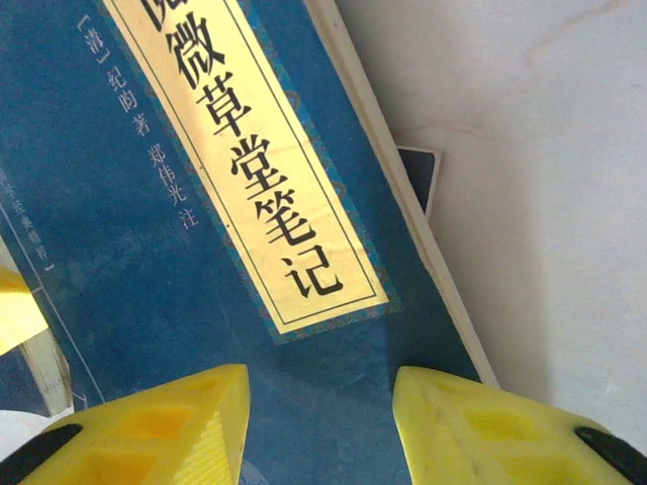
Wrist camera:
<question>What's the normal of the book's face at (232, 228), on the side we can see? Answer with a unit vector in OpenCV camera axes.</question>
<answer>(-0.40, 0.28, -0.87)</answer>
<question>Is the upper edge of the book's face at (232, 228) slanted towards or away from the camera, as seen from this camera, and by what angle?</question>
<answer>Towards the camera by 18°</answer>
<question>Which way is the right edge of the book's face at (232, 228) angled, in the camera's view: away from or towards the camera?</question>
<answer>Towards the camera</answer>
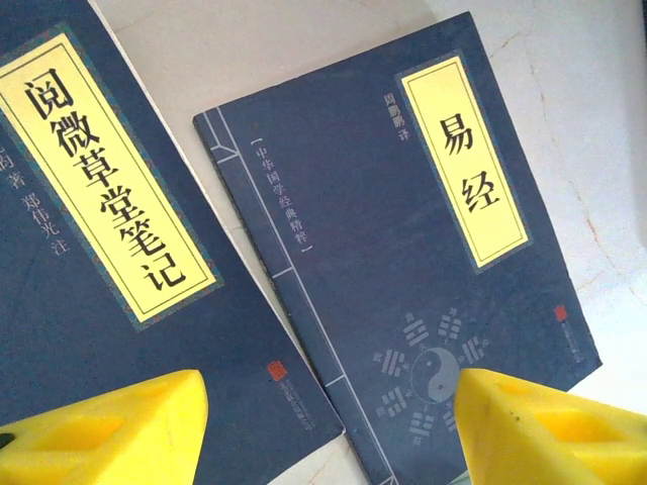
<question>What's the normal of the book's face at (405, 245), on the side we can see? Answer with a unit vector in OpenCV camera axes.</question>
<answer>(0.26, -0.03, -0.97)</answer>
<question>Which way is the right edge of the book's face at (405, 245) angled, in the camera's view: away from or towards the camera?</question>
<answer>Away from the camera</answer>
